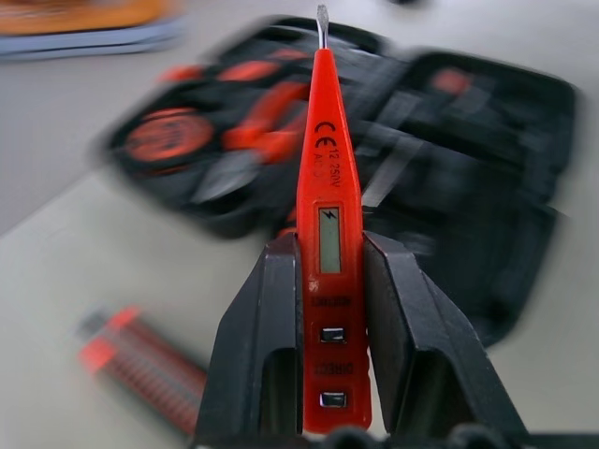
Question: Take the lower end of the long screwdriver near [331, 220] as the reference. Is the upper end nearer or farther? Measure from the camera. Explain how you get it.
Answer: Ends: upper [322, 5]; lower [340, 432]
Axis, lower to upper (right, down, forward): x=-0.02, y=-0.97, z=0.26
Result: Farther

